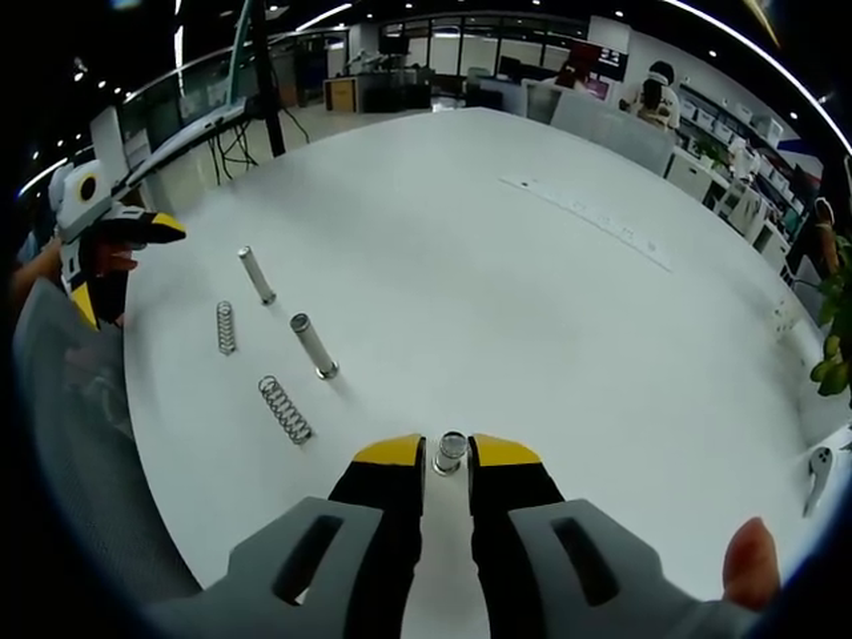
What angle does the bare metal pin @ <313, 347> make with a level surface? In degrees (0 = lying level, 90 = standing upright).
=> 89°.
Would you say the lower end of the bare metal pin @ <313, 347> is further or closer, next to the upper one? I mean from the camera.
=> Further.
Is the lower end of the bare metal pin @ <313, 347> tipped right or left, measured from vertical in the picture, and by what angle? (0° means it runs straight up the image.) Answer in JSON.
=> {"direction": "right", "degrees": 30}
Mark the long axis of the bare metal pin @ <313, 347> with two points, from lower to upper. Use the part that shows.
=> <332, 378> and <296, 315>
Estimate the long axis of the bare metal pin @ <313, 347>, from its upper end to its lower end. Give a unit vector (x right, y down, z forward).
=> [0.00, 0.61, 0.79]
